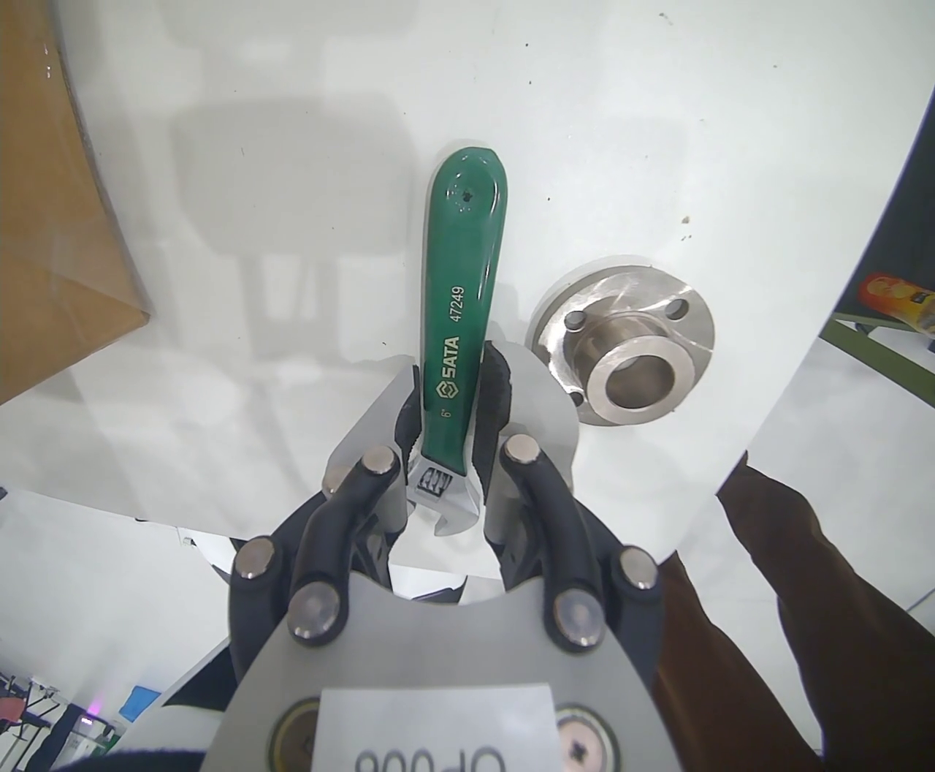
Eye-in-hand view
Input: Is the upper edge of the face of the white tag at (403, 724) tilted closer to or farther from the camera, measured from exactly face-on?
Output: Farther
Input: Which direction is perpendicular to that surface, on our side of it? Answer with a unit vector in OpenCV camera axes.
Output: x=0.06, y=-0.81, z=-0.58
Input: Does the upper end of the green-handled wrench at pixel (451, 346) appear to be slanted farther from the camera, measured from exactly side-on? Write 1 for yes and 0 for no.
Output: 0
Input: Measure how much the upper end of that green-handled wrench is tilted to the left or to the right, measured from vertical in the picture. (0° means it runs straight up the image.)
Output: Right by 5 degrees
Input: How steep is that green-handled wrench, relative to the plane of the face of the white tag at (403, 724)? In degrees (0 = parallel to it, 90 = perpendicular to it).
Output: 83 degrees
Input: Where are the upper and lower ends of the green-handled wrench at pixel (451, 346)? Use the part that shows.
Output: (468, 146) and (434, 535)
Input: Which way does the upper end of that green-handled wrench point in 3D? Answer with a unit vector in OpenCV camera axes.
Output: x=0.10, y=-0.87, z=-0.49
